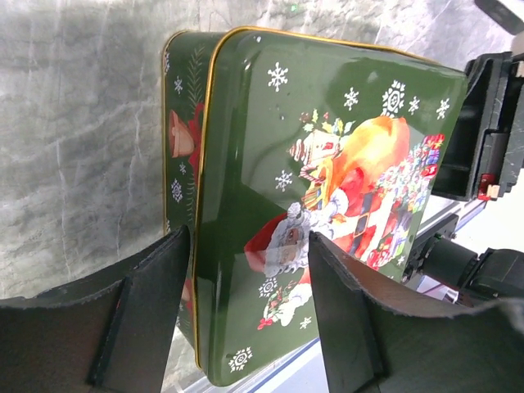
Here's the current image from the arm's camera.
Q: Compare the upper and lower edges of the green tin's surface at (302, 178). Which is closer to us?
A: upper
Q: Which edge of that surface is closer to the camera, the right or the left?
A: left
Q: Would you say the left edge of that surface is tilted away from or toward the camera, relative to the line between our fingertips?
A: toward
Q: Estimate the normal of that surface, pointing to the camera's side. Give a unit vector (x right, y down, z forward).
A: [0.58, 0.37, -0.72]
